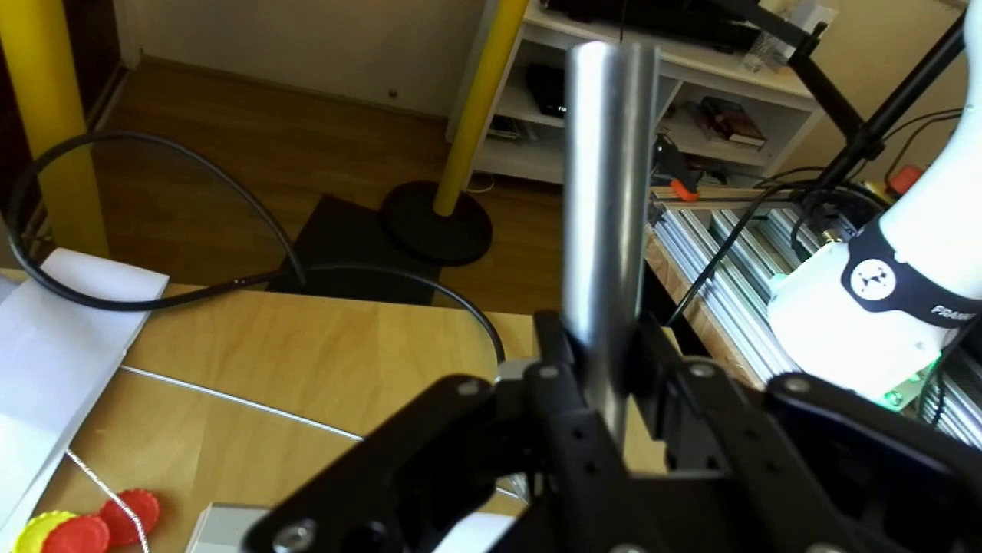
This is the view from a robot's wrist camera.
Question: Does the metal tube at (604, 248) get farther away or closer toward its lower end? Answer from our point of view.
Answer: farther away

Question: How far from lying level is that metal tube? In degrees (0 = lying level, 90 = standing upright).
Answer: 55 degrees

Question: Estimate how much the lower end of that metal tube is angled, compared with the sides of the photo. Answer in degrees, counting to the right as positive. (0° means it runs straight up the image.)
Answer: -1

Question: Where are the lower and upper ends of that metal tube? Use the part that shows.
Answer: (601, 447) and (607, 41)

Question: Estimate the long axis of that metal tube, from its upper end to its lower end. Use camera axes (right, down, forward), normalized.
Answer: (0.06, 0.93, 0.35)

